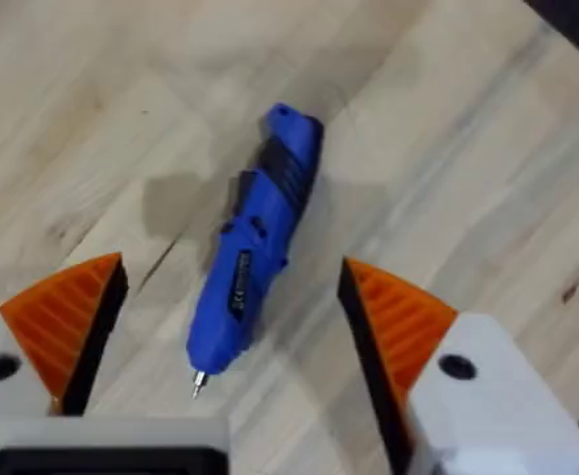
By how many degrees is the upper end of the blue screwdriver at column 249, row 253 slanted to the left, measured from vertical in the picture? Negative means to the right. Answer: -22
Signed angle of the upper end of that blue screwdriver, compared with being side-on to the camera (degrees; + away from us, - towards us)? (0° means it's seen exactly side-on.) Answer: 1
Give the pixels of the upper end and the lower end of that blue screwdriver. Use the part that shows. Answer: column 306, row 112 and column 193, row 397
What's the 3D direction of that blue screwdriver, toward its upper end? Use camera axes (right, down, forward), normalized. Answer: (0.36, -0.93, 0.08)
